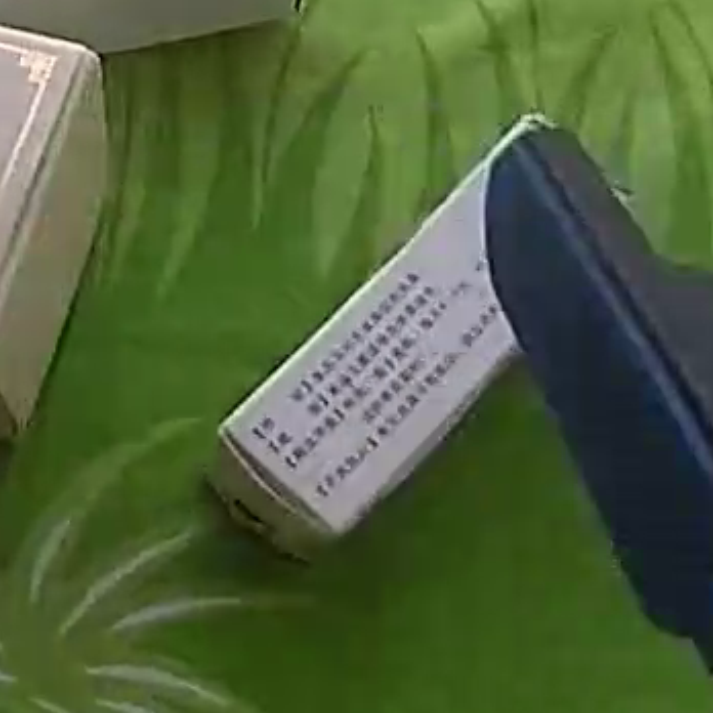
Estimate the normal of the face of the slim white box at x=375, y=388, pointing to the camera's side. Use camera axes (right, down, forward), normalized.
[0.16, -0.28, -0.95]
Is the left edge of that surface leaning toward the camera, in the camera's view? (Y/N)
Y
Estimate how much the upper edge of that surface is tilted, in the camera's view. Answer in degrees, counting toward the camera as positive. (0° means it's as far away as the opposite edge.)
-15
